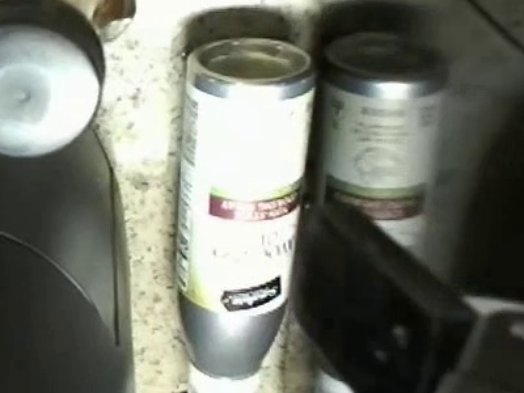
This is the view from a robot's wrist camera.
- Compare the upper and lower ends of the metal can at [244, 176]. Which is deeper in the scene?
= lower
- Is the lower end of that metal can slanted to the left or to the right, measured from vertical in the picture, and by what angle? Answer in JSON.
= {"direction": "left", "degrees": 5}
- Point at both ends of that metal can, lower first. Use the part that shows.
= [232, 314] and [256, 39]
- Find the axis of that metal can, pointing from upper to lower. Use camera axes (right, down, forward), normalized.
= (-0.08, 0.84, 0.54)
